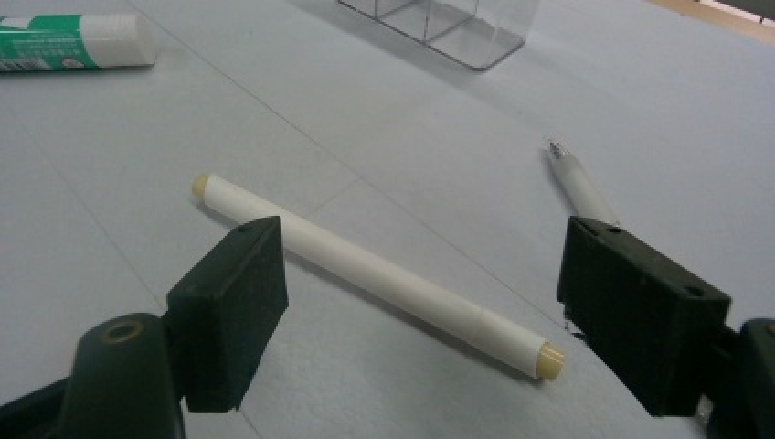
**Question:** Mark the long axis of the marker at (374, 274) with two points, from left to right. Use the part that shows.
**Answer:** (196, 179) and (560, 372)

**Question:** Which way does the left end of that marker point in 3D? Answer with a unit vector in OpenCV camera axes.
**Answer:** (-0.87, -0.42, 0.25)

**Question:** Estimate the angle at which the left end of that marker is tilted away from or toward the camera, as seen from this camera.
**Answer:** Away by 16 degrees

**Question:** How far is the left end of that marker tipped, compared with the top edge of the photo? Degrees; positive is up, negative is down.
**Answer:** 28

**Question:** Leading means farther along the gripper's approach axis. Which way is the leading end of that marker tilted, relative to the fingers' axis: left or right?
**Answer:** Left

